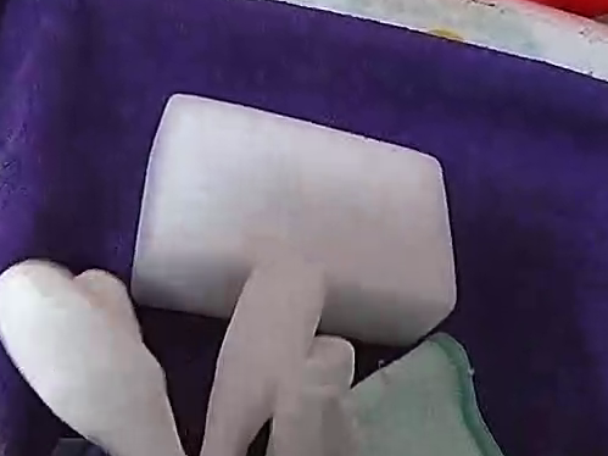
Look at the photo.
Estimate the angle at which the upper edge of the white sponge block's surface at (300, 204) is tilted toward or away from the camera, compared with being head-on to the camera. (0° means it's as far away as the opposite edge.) away from the camera by 30 degrees
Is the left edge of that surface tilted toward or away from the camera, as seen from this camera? toward the camera
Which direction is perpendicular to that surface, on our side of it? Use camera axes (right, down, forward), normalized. x=0.34, y=-0.45, z=-0.83
